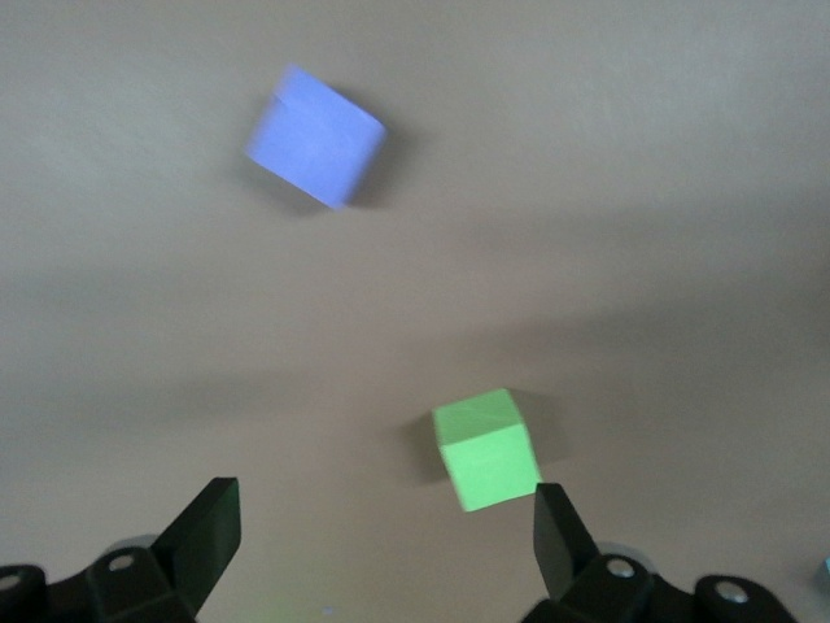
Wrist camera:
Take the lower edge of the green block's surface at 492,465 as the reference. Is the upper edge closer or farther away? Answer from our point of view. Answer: closer
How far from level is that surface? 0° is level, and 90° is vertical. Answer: 1°
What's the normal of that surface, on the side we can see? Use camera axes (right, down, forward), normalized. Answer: [0.07, 0.26, -0.96]
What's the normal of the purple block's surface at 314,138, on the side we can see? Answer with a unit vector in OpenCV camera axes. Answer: [0.06, 0.26, -0.96]
